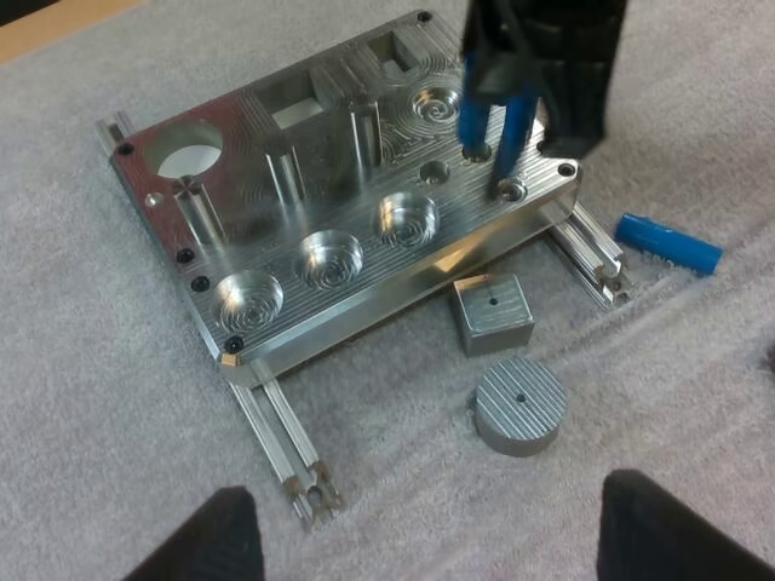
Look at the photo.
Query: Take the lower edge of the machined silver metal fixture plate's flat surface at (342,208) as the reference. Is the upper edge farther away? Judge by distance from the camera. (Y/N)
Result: Y
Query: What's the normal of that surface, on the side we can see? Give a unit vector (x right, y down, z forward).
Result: (-0.04, -0.49, -0.87)
